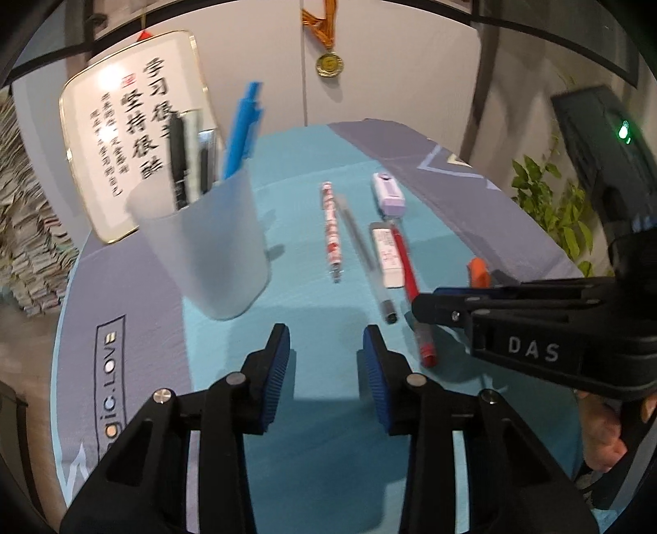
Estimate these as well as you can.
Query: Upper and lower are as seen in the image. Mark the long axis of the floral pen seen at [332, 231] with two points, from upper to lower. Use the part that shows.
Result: [326, 181] and [337, 282]
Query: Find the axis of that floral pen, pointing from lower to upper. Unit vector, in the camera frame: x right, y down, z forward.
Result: (-0.07, -0.77, 0.64)
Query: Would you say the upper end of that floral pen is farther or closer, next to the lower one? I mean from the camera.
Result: farther
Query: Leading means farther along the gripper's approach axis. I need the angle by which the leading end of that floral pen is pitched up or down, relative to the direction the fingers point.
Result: up by 35 degrees
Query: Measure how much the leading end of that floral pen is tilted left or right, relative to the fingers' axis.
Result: left by 5 degrees
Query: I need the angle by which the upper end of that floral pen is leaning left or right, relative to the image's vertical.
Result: left by 6 degrees
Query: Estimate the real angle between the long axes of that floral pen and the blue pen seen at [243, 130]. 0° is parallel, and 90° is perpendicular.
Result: 78 degrees
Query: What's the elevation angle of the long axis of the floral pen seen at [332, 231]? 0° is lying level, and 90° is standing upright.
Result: 0 degrees
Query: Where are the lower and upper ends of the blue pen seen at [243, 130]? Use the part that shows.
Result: [231, 180] and [258, 82]
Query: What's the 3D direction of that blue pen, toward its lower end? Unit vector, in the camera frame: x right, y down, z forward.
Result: (-0.35, 0.76, 0.56)
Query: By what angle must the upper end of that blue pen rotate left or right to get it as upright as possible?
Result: turn it left by 24 degrees
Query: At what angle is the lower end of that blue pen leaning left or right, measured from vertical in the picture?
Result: left by 15 degrees
